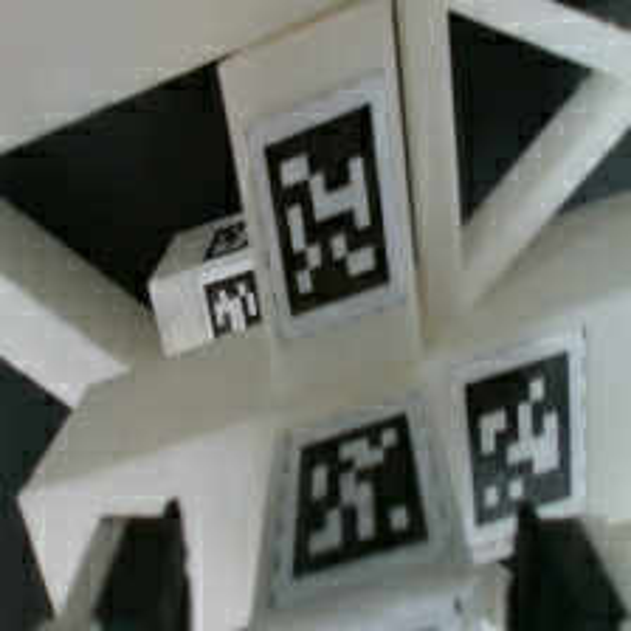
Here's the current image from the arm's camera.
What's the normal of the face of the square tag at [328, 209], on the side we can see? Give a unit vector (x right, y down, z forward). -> [-0.05, 0.40, -0.92]
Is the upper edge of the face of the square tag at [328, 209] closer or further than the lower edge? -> Closer.
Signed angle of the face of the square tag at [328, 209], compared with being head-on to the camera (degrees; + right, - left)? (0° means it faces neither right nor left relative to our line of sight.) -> -2
